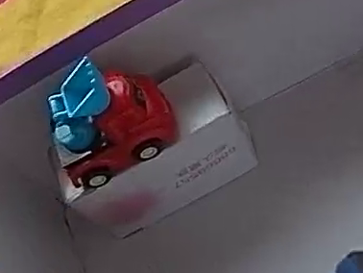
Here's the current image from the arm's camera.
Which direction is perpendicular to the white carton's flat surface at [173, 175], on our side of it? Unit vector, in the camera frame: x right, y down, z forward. [0.38, 0.73, -0.57]
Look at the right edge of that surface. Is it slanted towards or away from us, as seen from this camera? away
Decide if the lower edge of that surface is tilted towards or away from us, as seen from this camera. away
